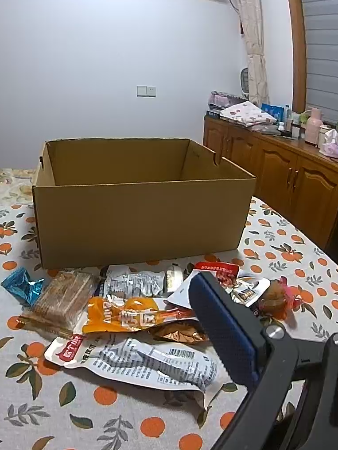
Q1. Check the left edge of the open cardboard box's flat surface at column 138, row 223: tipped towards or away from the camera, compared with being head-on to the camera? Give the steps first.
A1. Normal (right, down, forward): x=0.34, y=0.55, z=-0.77
Result: towards

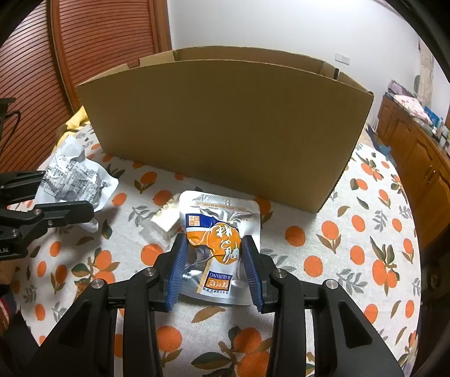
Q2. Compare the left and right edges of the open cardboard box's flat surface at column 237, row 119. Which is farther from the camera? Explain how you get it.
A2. Normal (right, down, forward): x=-0.36, y=0.73, z=-0.58
Result: left

